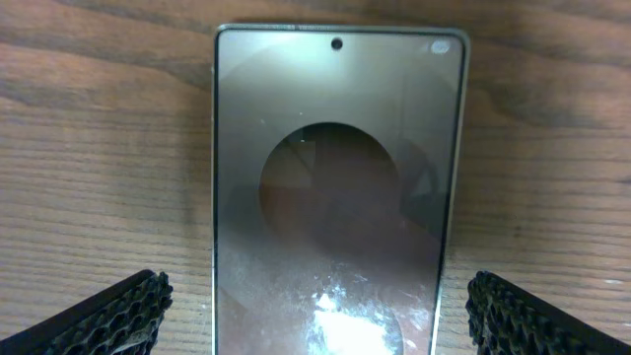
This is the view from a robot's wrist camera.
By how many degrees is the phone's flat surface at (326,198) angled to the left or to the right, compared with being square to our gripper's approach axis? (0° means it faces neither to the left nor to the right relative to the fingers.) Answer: Left by 1 degree.
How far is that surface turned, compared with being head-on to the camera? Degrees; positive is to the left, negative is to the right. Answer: 0
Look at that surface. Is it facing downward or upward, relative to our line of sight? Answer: Down.
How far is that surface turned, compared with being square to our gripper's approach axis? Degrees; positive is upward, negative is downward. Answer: 17
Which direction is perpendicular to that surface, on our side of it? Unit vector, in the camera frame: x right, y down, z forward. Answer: x=-0.03, y=0.16, z=-0.99
